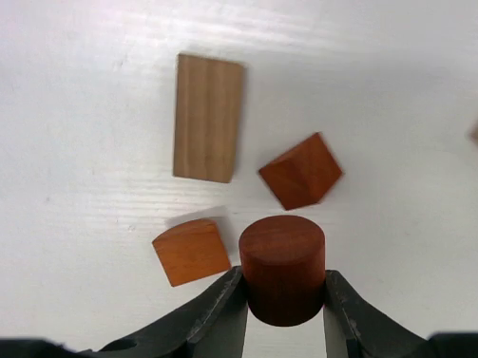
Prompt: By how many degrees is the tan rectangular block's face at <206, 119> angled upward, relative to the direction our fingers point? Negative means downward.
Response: 28

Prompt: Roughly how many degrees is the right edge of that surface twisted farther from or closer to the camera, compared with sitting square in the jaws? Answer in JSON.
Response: {"direction": "farther", "degrees": 5}

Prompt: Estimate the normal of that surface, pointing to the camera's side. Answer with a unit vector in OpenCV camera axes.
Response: [-0.06, 0.24, -0.97]

